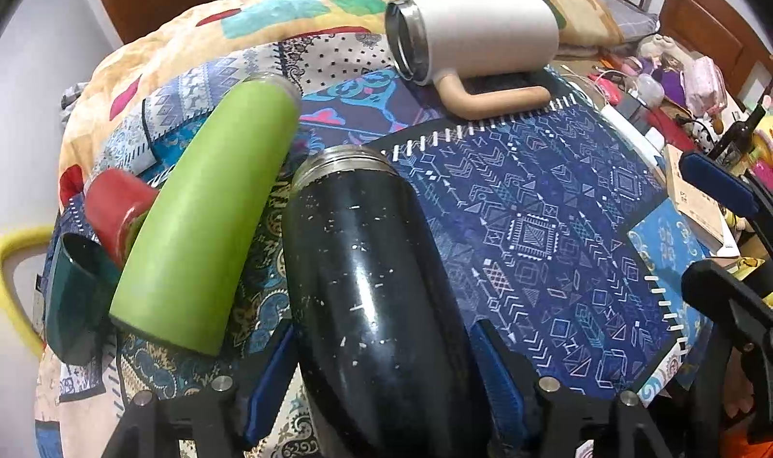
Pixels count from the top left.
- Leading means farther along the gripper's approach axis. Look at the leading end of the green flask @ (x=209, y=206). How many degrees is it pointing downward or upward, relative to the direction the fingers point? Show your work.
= Ends: upper (x=282, y=79); lower (x=161, y=344)
Axis, lower to upper (right, down, forward): [0.14, -0.86, 0.49]
Fingers: [-0.01, -0.20, 0.98]
Result: Up by 49 deg.
